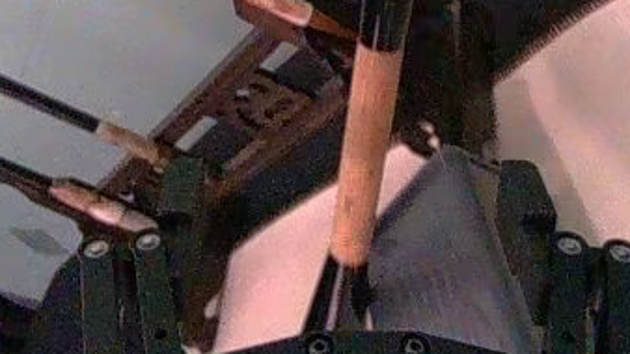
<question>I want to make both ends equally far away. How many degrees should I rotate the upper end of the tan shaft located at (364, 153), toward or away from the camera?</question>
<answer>turn it away from the camera by 40°</answer>
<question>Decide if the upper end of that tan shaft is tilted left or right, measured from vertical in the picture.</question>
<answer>right</answer>
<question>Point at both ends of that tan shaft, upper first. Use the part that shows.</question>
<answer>(379, 47) and (347, 265)</answer>
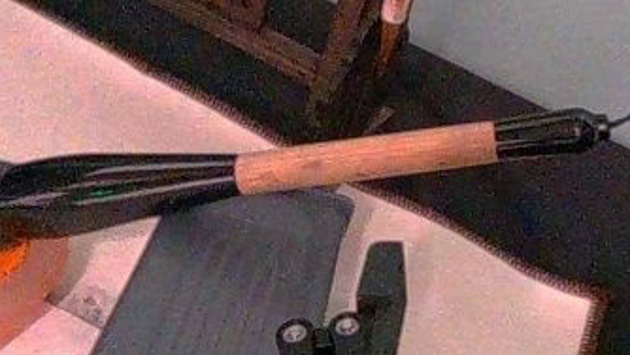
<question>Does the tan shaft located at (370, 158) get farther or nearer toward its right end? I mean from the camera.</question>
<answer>nearer</answer>
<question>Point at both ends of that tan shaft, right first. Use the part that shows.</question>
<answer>(495, 141) and (236, 176)</answer>
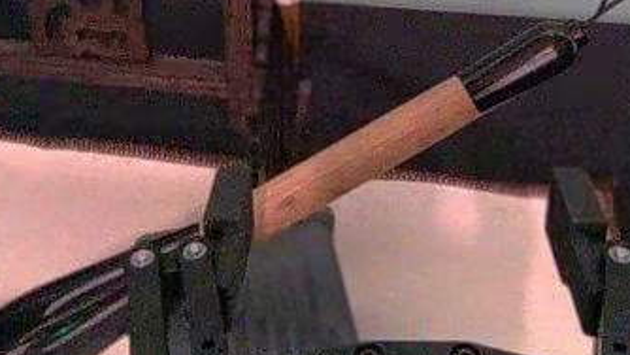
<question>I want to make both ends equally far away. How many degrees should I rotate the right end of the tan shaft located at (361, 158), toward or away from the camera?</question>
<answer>turn it away from the camera by 6°</answer>
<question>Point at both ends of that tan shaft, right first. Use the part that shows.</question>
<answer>(469, 98) and (247, 221)</answer>
